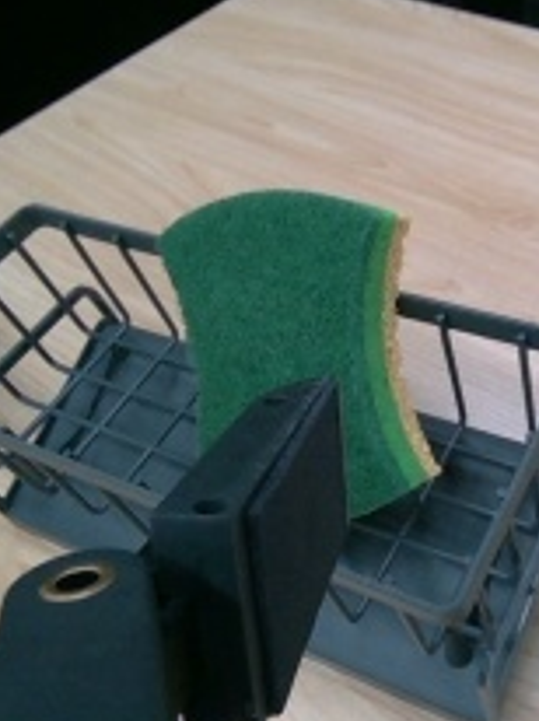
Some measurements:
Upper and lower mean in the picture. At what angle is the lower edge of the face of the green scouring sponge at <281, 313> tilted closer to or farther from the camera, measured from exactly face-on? 3° farther
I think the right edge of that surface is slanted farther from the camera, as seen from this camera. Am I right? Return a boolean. False
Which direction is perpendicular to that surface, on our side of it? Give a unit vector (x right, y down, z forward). x=-0.57, y=0.10, z=-0.82
